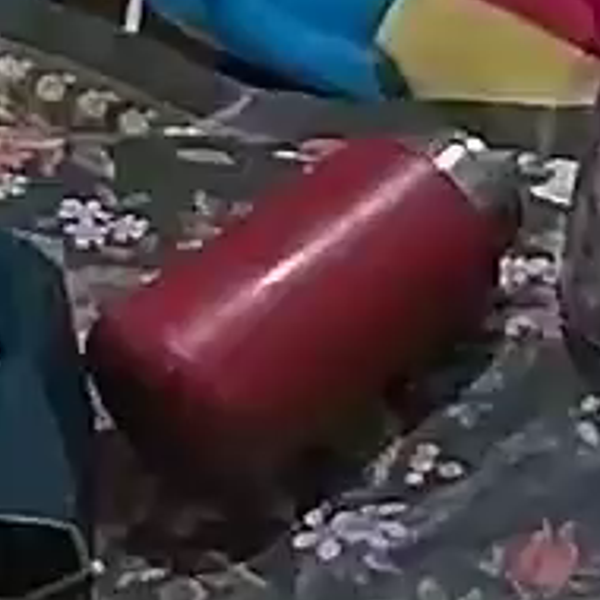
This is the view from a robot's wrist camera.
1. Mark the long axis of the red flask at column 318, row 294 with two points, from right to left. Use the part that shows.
column 504, row 148 and column 130, row 433
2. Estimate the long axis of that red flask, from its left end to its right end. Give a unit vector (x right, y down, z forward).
x=0.69, y=-0.56, z=0.45
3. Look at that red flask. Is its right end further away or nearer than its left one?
Further away.
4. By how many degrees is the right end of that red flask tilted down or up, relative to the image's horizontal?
Up by 37°.
